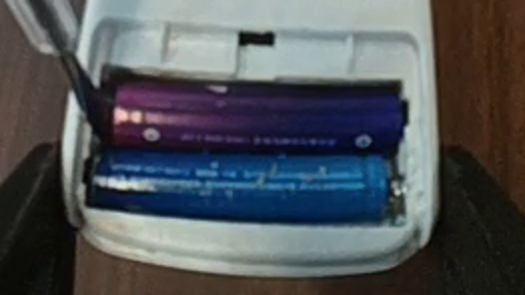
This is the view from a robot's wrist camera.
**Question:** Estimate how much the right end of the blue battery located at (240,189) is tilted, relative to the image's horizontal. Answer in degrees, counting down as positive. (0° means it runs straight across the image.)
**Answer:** 1

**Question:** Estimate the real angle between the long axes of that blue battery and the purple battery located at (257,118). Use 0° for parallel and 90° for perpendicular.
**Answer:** 3 degrees

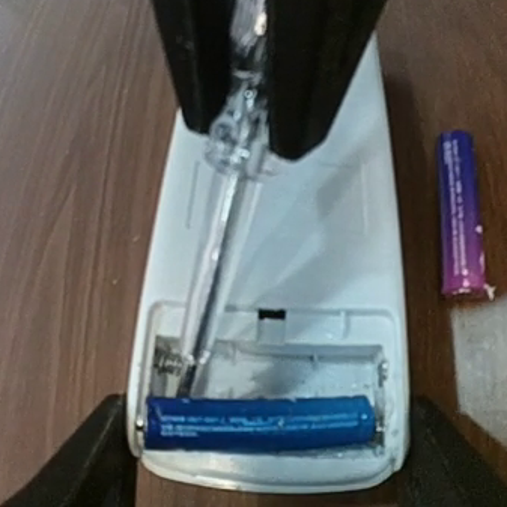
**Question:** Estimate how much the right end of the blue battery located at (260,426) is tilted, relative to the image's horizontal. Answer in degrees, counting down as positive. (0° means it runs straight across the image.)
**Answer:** -1

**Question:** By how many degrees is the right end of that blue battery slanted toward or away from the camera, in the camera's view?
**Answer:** 8 degrees away

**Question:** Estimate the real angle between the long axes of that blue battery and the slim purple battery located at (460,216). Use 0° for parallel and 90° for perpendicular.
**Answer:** 83 degrees

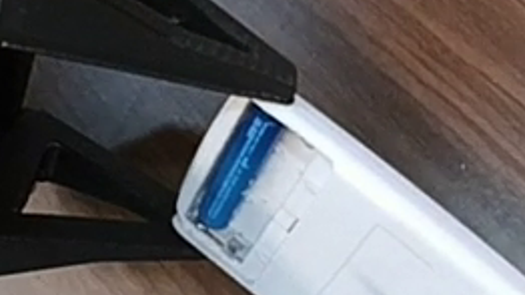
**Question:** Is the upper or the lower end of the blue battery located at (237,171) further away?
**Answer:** lower

